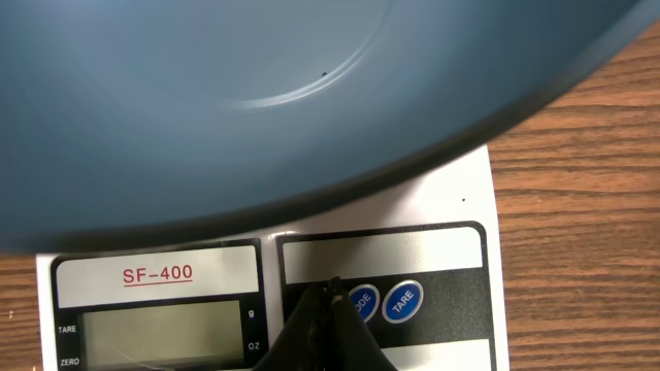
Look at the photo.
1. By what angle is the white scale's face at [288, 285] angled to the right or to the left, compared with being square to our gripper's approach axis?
1° right
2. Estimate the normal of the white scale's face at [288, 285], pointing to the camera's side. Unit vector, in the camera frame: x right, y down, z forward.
[0.01, -0.05, -1.00]
